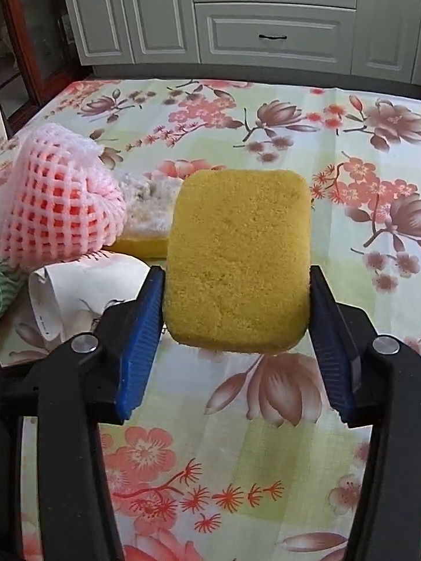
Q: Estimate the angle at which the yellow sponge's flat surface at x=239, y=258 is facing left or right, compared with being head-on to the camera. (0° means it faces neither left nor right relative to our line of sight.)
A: Left by 3°.
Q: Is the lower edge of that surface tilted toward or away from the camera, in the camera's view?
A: Toward the camera.
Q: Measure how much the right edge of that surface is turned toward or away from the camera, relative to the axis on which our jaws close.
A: Toward the camera by 4°.
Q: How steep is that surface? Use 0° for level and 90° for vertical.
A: 11°.
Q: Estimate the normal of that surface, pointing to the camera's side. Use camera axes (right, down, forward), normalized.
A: [-0.12, -0.36, -0.92]
